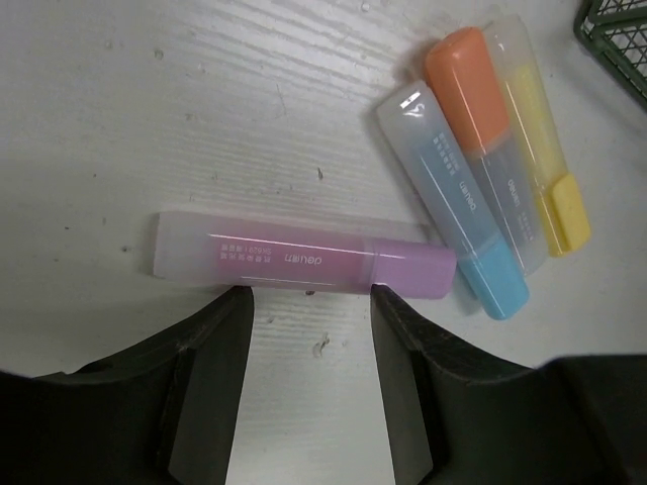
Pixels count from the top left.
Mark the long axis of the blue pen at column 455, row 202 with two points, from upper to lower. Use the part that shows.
column 396, row 93 and column 516, row 315
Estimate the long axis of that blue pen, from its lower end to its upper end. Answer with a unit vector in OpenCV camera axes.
[-0.55, -0.75, -0.37]
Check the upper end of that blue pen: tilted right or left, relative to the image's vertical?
Left.
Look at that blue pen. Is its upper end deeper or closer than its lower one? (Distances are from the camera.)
Closer.
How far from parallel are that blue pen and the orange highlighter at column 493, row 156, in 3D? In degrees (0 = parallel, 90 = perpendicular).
6 degrees.
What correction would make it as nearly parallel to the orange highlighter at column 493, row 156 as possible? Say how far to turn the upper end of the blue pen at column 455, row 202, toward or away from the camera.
Turn it toward the camera by 5 degrees.
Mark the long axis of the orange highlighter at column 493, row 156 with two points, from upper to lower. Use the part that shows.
column 446, row 37 and column 538, row 272
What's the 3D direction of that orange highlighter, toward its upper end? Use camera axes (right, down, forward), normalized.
[-0.53, -0.72, -0.46]
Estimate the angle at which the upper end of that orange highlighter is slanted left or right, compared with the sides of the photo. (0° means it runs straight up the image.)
Left by 22 degrees.
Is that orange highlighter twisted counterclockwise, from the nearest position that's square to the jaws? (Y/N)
Y
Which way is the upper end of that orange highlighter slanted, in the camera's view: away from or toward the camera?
Toward.
